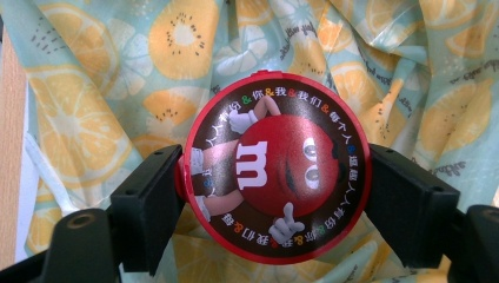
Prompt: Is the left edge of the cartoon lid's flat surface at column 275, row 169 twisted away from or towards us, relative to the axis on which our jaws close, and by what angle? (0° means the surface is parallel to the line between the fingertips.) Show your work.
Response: Normal (right, down, forward): x=0.02, y=0.00, z=-1.00
Line between the fingertips: x=1.00, y=0.01, z=0.01
Result: Towards us by 1°

